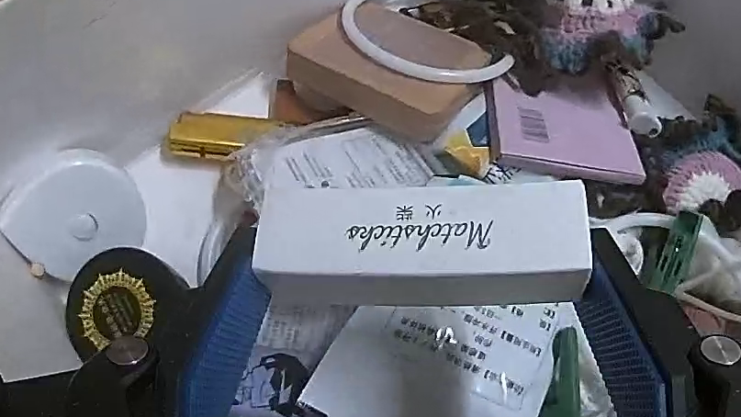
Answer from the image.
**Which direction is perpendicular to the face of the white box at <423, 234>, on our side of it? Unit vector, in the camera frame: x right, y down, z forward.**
[-0.19, -0.45, -0.87]

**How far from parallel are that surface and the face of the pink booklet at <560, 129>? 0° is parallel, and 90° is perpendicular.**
22°

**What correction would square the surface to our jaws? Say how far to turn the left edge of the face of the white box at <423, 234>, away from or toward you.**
turn it 7° toward me

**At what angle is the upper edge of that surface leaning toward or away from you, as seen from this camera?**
24° away from me

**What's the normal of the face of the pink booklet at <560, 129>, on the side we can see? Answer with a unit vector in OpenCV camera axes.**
[0.13, -0.63, -0.76]

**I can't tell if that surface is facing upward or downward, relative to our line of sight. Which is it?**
upward

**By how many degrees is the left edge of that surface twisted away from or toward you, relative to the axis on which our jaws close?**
11° toward me

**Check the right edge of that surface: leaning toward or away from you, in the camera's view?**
away from me

